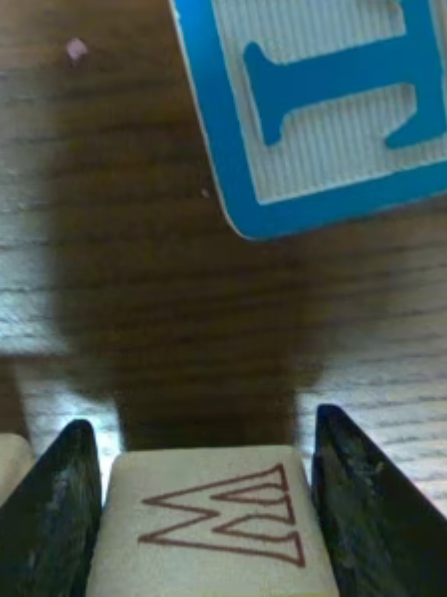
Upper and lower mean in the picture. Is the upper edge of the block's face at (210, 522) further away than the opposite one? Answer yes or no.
yes
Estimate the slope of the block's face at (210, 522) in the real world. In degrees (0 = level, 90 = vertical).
87°
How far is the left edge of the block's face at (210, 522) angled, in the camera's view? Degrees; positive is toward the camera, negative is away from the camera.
-5
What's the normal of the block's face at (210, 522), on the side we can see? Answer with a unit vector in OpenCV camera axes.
x=-0.05, y=-0.93, z=-0.38
